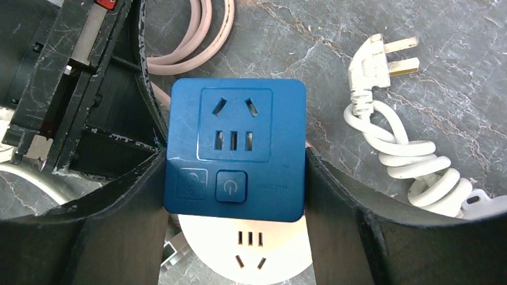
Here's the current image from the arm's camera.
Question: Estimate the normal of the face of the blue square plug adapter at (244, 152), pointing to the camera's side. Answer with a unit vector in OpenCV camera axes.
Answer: (-0.07, -0.03, -1.00)

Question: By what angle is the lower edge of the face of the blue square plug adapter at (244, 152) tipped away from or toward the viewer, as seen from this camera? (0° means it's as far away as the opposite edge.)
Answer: 0°

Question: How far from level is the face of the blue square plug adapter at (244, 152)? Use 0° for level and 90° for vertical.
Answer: 7°

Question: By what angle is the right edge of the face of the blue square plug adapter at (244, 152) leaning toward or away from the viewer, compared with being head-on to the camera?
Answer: toward by 5°

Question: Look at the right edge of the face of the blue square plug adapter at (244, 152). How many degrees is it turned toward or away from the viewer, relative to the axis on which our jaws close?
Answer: toward by 6°

